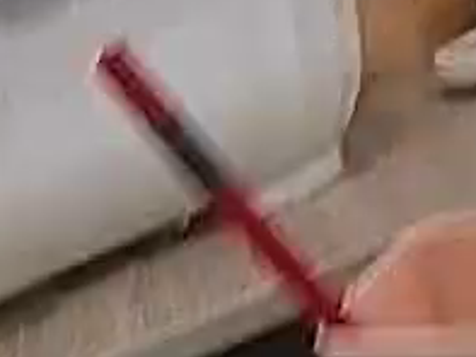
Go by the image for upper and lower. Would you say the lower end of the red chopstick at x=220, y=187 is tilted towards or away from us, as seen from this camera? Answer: Away
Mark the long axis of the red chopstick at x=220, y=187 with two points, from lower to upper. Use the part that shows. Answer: x=340, y=323 and x=105, y=49
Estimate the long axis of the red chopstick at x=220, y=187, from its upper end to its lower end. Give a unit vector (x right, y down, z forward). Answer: x=0.67, y=0.72, z=0.14
